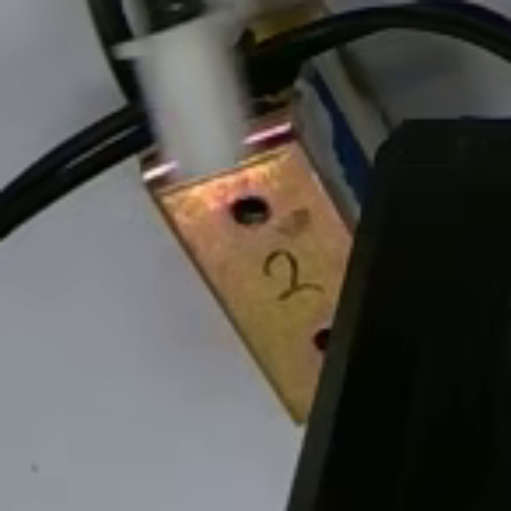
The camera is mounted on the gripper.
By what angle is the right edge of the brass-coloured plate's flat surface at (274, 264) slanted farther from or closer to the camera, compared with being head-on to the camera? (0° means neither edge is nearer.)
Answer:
Closer by 9 degrees
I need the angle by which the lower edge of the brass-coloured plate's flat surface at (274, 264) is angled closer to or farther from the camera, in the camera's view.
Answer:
Farther by 48 degrees
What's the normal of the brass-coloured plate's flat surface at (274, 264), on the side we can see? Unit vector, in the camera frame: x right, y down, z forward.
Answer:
(-0.11, 0.74, -0.67)
